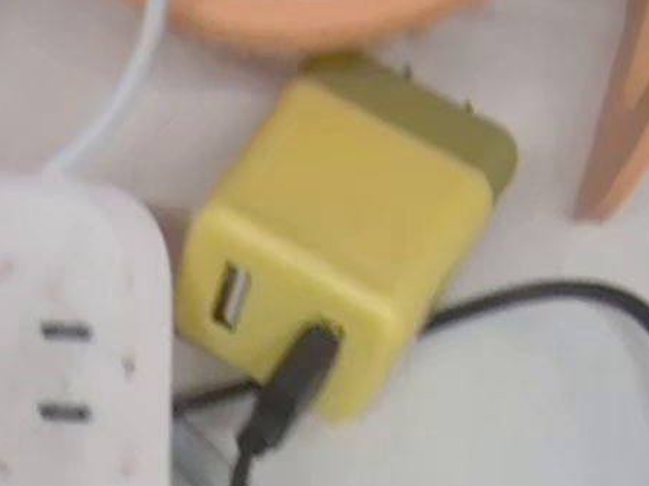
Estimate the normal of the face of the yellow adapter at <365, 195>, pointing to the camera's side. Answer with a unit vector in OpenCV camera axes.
x=0.30, y=-0.58, z=-0.76
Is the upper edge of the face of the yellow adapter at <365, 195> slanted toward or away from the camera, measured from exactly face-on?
away
